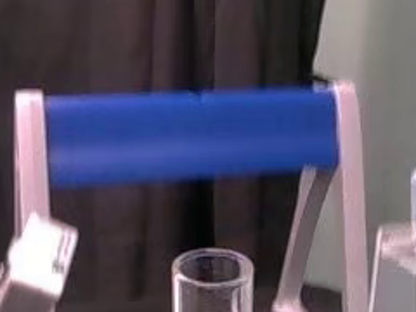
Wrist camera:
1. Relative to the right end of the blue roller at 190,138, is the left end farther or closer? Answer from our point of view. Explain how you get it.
Ends: left 47,146; right 335,130
Axis, right to left (right, down, forward): [-0.94, 0.06, -0.35]
Result: Closer.
